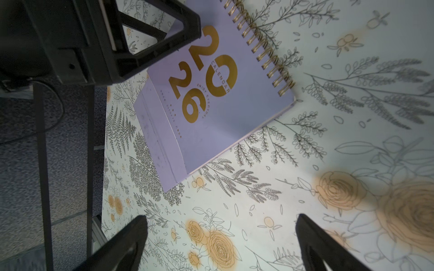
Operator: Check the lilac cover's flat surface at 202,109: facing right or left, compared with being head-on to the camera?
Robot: left
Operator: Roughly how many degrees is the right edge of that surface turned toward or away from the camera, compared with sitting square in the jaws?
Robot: 34 deg toward
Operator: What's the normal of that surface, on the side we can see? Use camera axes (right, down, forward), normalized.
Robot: [-0.57, 0.09, -0.81]
